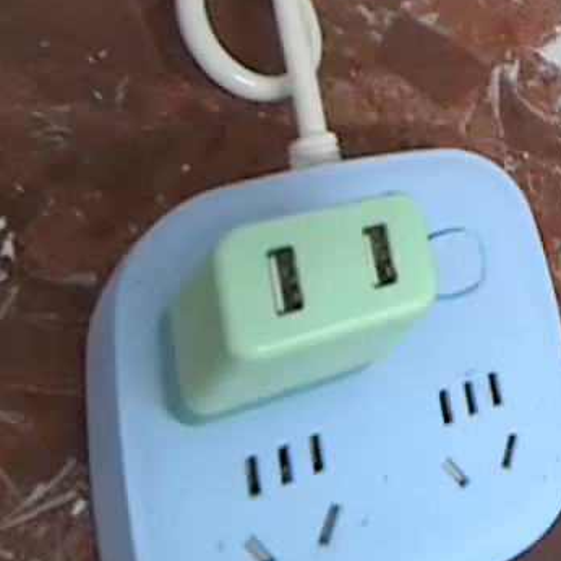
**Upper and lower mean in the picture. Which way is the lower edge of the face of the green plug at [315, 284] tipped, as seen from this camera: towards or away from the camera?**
towards

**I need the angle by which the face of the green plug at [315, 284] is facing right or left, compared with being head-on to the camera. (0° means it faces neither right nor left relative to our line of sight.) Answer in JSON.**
{"direction": "right", "degrees": 15}

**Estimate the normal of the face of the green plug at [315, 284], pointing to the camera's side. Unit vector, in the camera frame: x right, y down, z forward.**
x=0.24, y=-0.27, z=-0.93

